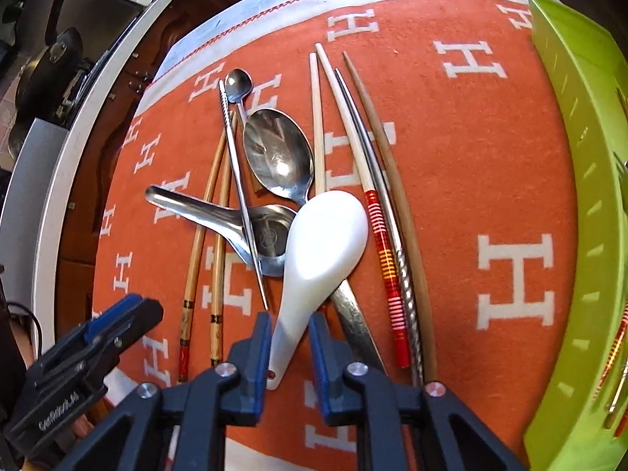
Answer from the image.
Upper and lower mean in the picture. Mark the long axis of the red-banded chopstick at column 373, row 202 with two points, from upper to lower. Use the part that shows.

column 316, row 44 and column 403, row 368

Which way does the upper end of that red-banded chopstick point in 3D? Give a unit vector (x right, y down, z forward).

(-0.15, -0.94, 0.31)

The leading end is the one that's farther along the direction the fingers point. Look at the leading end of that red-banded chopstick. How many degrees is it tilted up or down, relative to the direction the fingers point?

up by 60 deg

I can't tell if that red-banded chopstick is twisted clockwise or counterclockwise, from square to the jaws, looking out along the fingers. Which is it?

counterclockwise

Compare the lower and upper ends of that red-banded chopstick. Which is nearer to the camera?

the lower end

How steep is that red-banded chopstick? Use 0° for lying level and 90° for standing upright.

0 deg

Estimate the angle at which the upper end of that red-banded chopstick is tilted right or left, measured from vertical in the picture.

left by 15 deg

